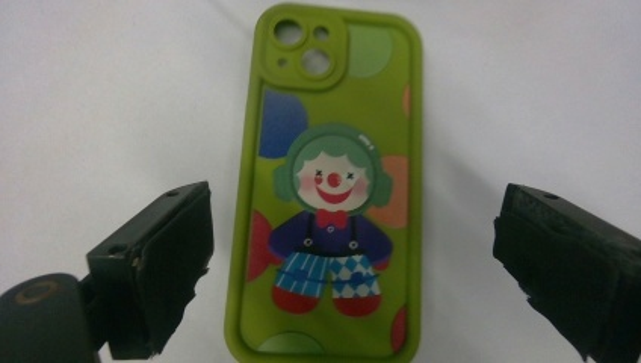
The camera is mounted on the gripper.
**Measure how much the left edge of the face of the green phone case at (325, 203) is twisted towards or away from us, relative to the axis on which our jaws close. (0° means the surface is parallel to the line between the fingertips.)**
towards by 4 degrees

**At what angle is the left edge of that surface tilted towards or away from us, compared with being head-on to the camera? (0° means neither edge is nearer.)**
towards by 5 degrees

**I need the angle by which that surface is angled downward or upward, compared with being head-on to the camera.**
up by 5 degrees

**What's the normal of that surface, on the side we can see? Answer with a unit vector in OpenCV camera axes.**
x=0.08, y=-0.16, z=-0.98

